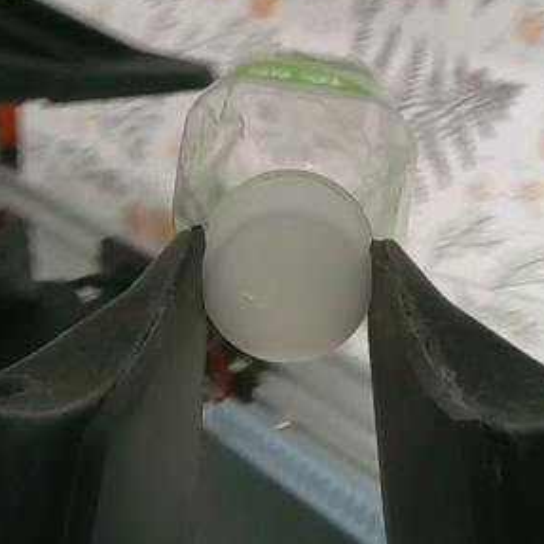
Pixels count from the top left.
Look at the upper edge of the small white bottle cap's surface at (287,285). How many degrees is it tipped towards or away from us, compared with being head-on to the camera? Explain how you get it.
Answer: Normal (right, down, forward): (-0.04, 0.38, -0.92)
Result: towards by 23 degrees
